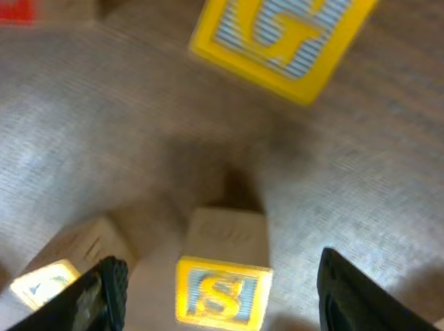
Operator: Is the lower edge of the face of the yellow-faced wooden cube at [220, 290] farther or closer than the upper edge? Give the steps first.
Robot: Normal (right, down, forward): [-0.10, 0.42, -0.90]
Result: farther
